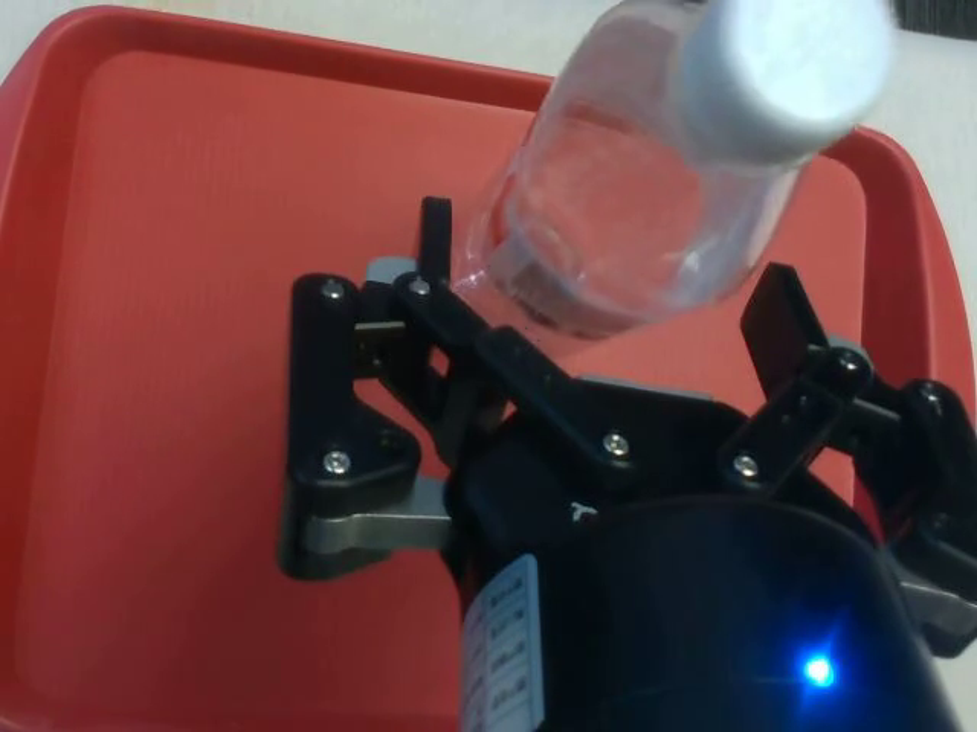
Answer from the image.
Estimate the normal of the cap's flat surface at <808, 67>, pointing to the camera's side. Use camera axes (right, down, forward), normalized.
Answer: [0.19, -0.06, -0.98]
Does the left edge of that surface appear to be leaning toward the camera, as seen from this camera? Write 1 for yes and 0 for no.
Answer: 1
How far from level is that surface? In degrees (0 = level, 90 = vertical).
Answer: 2 degrees
